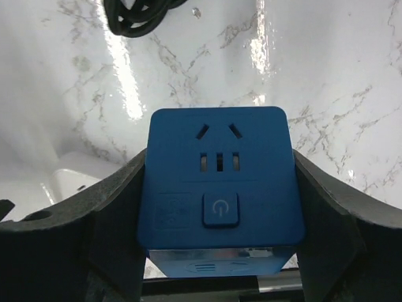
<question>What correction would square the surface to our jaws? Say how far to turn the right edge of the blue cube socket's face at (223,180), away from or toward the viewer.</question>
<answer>turn it 2° toward the viewer</answer>
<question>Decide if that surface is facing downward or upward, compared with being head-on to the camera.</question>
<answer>up</answer>
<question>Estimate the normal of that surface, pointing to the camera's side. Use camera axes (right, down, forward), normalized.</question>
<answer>(-0.03, -0.39, -0.92)</answer>
